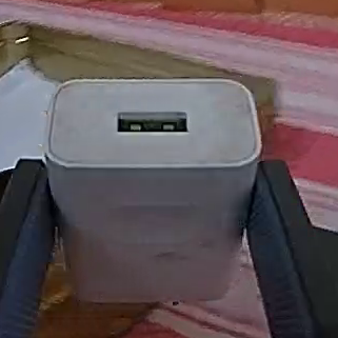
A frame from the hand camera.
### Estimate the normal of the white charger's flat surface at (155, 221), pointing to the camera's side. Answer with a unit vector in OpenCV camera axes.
[0.00, 0.63, -0.77]

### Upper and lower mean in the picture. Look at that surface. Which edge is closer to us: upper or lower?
upper

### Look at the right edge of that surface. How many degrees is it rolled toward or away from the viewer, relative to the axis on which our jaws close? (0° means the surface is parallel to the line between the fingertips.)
2 degrees toward

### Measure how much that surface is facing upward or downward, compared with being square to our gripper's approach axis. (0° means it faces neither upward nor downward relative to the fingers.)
10 degrees down

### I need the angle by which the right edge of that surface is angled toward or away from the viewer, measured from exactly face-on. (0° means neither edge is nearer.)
2 degrees toward

